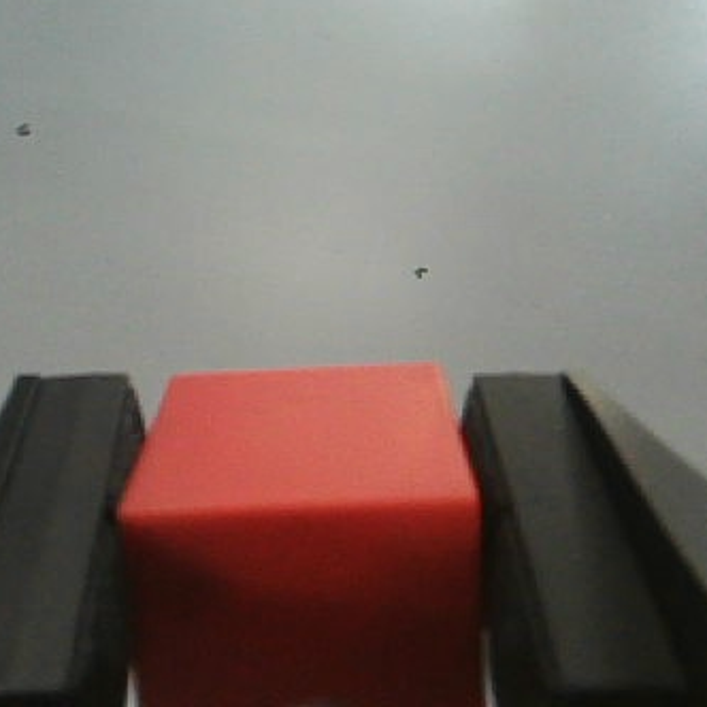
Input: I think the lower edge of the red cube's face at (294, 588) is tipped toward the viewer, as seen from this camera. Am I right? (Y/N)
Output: N
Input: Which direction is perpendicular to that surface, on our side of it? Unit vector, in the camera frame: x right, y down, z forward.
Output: x=0.04, y=0.44, z=-0.90
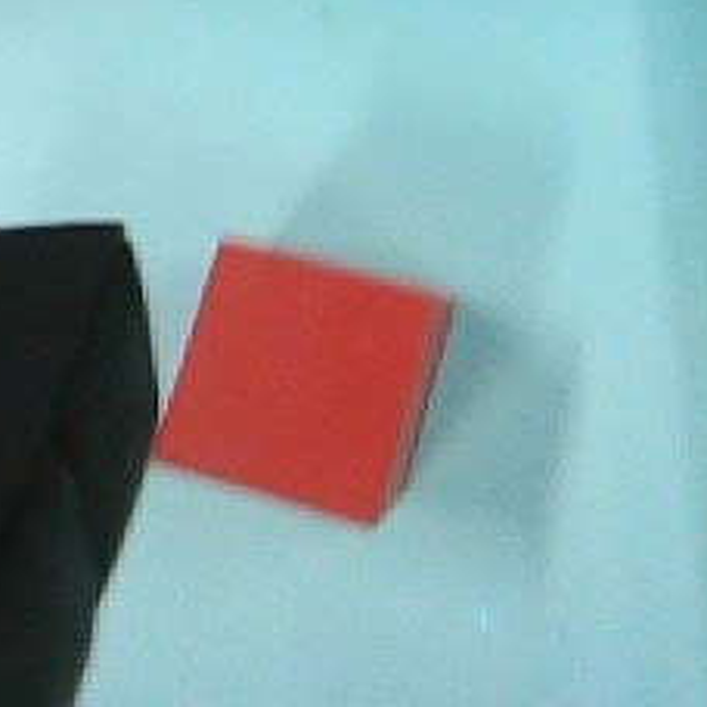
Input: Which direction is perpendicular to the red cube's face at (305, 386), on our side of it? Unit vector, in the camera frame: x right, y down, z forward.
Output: x=-0.14, y=-0.02, z=-0.99
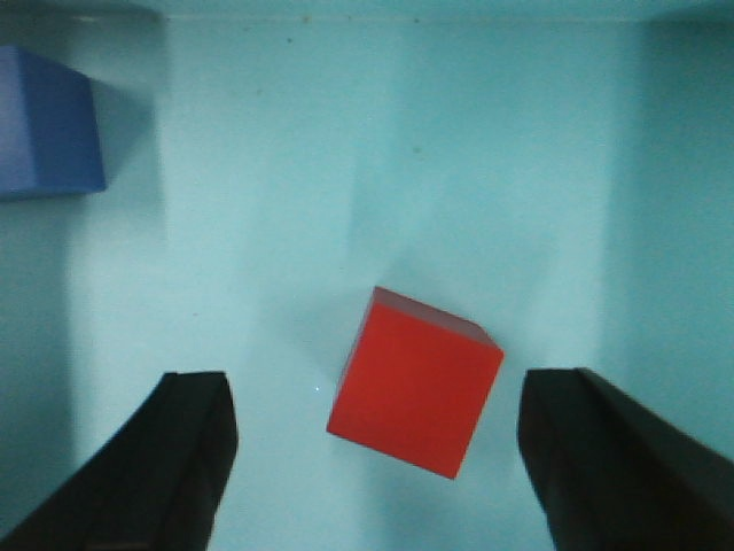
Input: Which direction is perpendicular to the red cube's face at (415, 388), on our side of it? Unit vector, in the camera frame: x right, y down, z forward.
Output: x=-0.04, y=0.07, z=-1.00
